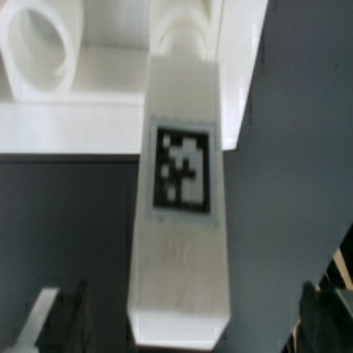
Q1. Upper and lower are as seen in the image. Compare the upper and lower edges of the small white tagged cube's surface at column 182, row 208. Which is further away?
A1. Upper

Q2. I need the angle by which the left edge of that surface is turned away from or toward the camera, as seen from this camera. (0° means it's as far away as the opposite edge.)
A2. Toward by 6°

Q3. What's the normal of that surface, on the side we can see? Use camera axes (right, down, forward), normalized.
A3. x=0.07, y=-0.48, z=-0.87

